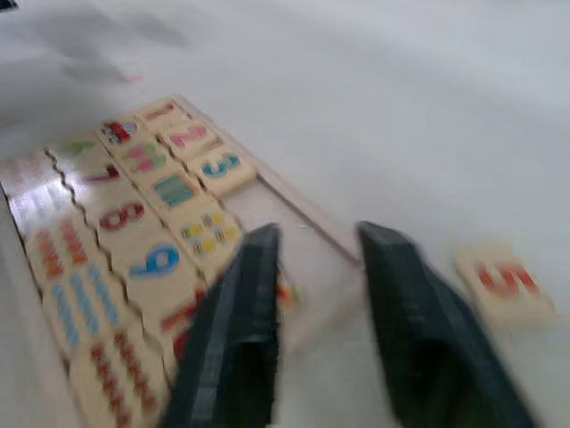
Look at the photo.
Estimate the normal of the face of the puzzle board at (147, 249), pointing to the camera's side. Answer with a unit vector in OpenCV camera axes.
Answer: [-0.02, -0.68, -0.73]
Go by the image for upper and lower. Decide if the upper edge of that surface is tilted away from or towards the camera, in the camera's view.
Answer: away
